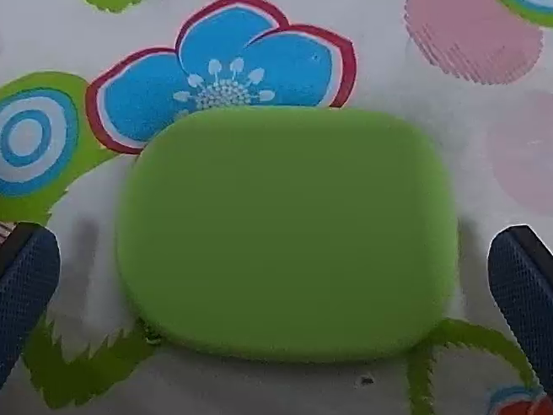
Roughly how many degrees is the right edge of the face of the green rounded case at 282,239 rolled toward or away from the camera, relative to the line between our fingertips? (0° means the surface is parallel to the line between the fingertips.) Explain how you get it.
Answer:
Normal (right, down, forward): x=-0.04, y=-0.34, z=-0.94
Line between the fingertips: x=1.00, y=0.00, z=0.01
Result: 3 degrees toward
